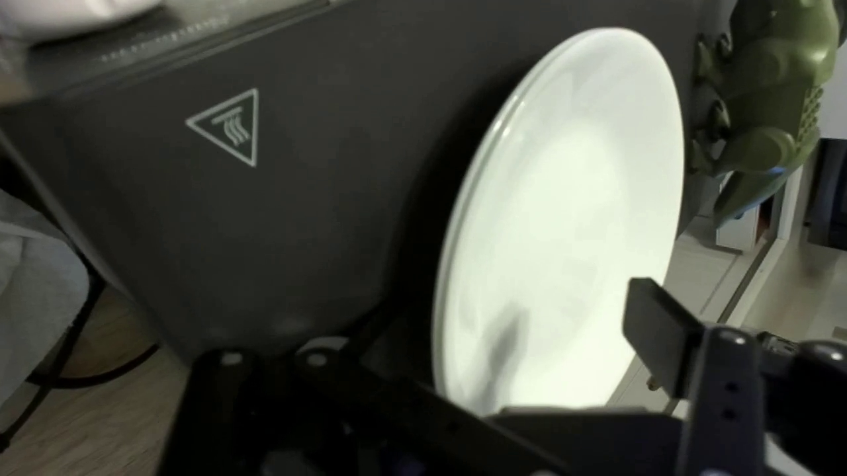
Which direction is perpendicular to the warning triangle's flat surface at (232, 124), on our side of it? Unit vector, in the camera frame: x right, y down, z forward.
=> x=0.69, y=0.26, z=-0.68
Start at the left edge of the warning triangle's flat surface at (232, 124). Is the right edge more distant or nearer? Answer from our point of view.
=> More distant
